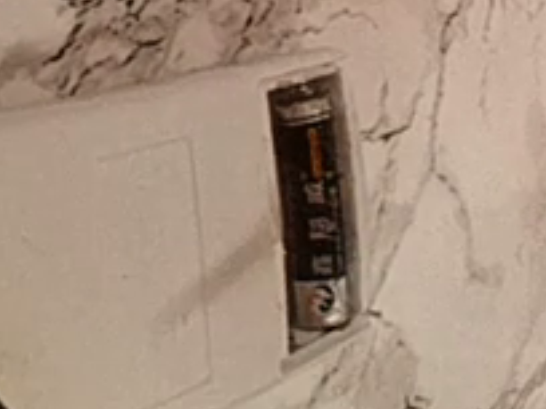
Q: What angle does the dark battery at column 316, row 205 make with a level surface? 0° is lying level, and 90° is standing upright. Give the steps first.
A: Ends: upper column 304, row 77; lower column 322, row 334
Axis, lower to upper (right, down, forward): [-0.11, -0.98, -0.17]
Up: [0.78, 0.01, -0.62]
Result: 1 degree
